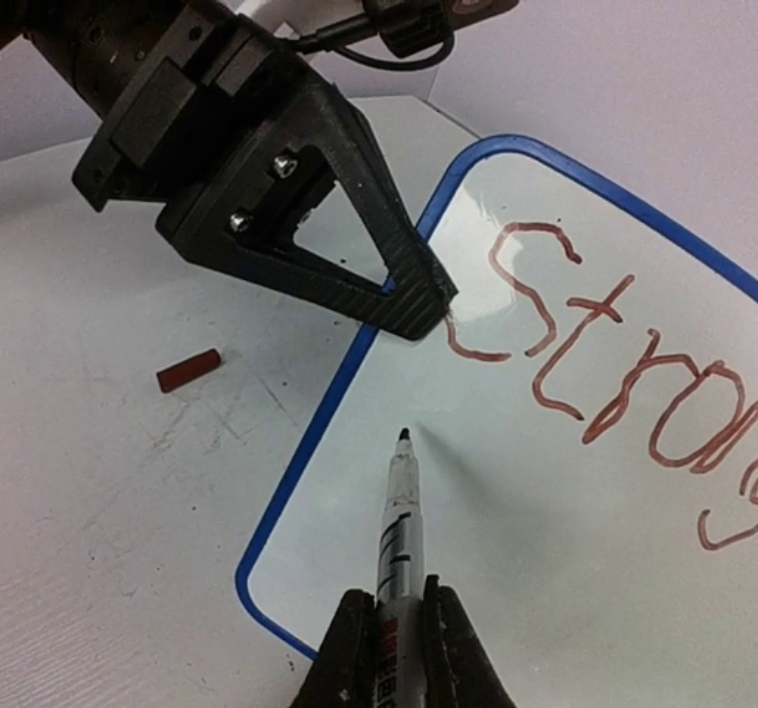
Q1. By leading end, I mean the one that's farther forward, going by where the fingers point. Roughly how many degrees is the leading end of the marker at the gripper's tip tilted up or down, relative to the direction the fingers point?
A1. Down by 2°.

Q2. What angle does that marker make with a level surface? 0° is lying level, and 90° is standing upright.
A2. 23°.

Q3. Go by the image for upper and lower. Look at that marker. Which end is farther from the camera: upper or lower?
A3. Upper.

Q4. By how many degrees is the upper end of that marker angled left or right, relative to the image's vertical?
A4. Right by 2°.

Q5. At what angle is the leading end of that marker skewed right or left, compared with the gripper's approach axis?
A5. Right by 2°.

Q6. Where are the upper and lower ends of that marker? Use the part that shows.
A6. (404, 429) and (397, 707)

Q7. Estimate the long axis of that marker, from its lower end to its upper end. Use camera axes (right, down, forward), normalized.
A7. [0.06, -0.40, 0.91]

